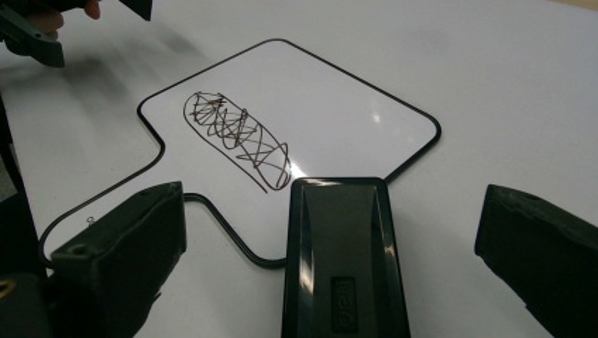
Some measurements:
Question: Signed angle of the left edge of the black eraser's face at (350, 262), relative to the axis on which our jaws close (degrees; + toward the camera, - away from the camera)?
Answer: -5

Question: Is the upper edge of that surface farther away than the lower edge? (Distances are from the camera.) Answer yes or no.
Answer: yes

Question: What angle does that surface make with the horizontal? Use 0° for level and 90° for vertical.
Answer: 2°

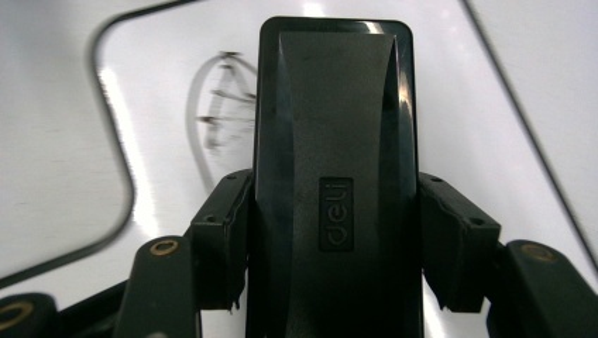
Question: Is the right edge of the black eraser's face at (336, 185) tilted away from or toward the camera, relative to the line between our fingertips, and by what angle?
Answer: 1° toward

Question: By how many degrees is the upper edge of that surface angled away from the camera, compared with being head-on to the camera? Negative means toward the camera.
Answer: 6

